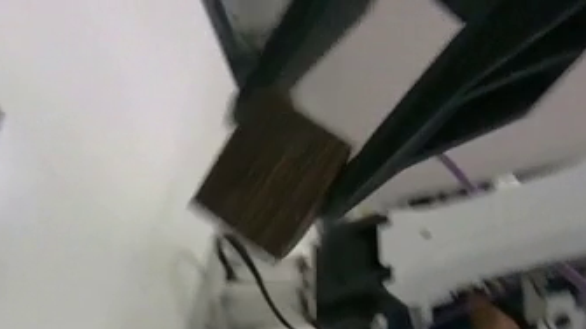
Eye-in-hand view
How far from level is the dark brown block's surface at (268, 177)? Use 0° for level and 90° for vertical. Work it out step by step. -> Normal (right, down, forward): x=-0.15, y=-0.15, z=-0.98
Up: x=0.93, y=-0.22, z=-0.29
Result: 80 deg.
